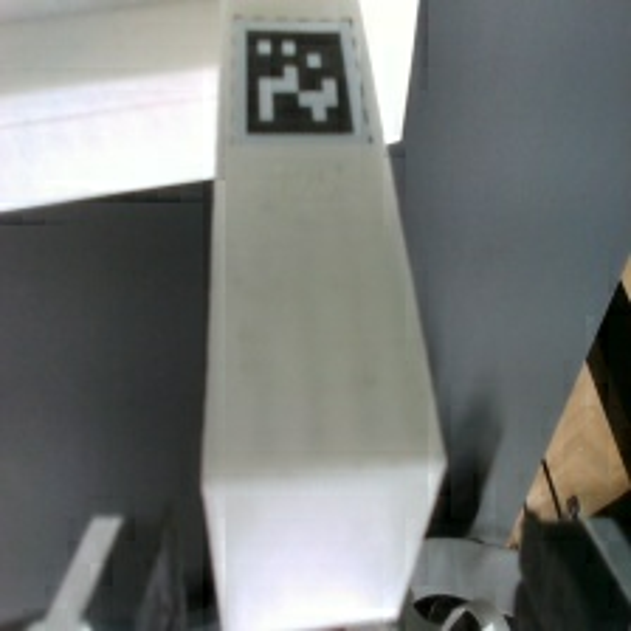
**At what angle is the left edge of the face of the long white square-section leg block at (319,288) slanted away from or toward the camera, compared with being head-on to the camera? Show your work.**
Normal (right, down, forward): (0.06, -0.64, -0.77)
Result: Toward the camera by 5°

